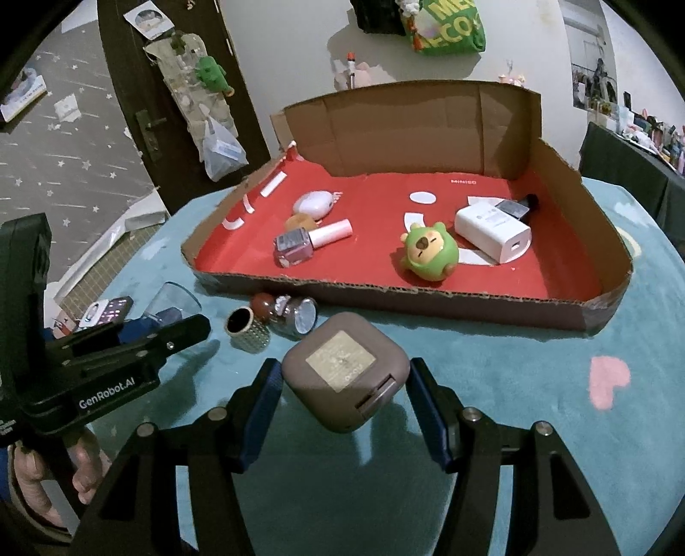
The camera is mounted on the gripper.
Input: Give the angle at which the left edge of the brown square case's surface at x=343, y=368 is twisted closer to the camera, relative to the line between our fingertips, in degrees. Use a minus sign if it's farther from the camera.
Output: -6
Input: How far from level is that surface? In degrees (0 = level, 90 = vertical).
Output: 8°
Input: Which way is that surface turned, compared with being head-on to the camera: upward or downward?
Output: Up
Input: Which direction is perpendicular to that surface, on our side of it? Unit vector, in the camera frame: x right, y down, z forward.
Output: (-0.10, -0.68, -0.72)
